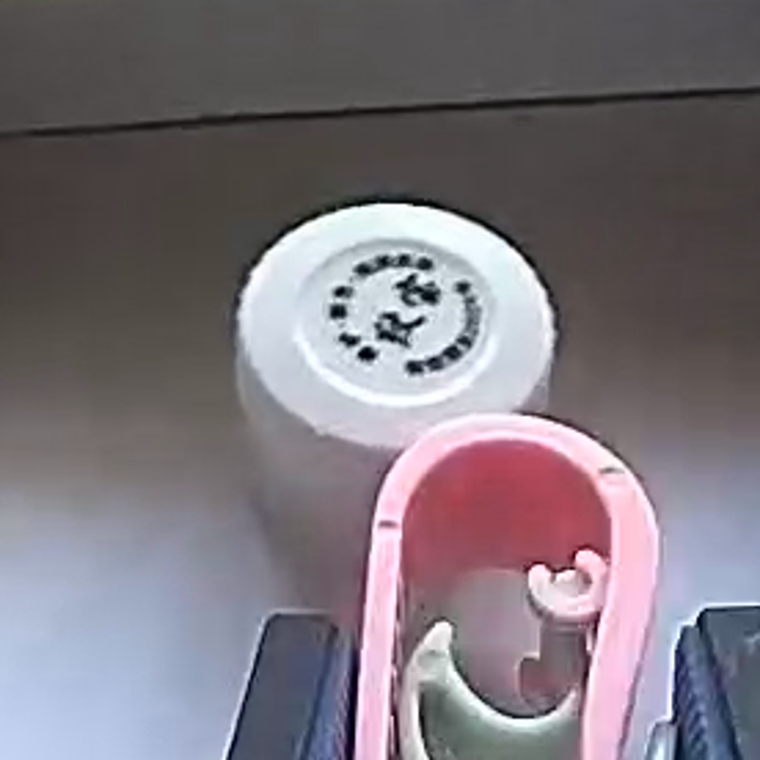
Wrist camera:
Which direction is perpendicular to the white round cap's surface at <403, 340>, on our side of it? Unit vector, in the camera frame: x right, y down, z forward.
x=0.03, y=-0.55, z=-0.83
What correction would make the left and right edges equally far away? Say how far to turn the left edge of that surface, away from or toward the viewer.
turn it away from the viewer by 3 degrees
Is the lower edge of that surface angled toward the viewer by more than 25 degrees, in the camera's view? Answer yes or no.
yes
